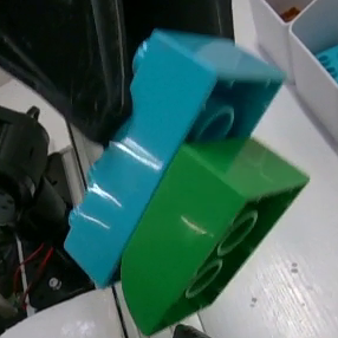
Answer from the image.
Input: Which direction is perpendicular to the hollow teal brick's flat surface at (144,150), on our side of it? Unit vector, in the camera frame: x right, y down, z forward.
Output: (-0.58, 0.07, -0.81)
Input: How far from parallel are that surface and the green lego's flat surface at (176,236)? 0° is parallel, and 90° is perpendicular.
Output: 2°.
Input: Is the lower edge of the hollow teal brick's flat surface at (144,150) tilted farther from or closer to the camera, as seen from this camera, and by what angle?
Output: 3° farther.
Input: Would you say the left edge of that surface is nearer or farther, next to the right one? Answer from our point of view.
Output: Farther.
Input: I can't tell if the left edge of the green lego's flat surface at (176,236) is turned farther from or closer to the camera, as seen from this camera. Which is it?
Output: Farther.
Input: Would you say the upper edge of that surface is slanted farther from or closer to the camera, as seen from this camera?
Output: Closer.
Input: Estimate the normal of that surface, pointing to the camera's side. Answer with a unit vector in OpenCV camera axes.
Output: (-0.60, 0.08, -0.79)
